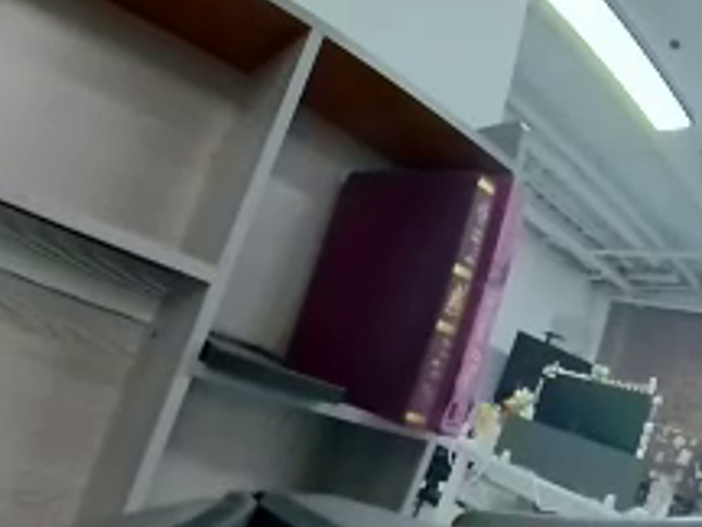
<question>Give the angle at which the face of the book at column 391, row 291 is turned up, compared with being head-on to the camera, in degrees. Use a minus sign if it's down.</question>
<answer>19</answer>
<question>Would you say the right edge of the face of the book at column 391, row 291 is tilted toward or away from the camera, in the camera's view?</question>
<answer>Toward.</answer>
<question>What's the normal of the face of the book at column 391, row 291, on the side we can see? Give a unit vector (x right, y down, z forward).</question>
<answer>[-0.61, -0.31, -0.73]</answer>
